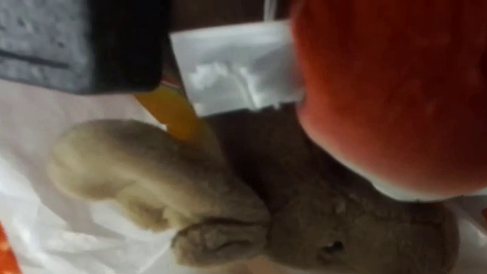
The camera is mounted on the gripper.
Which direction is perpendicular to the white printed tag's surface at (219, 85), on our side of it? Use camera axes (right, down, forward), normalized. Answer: x=-0.15, y=0.42, z=-0.90
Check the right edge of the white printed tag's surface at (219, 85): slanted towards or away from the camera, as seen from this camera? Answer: Towards
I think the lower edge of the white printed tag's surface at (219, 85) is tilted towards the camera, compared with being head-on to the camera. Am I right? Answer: No
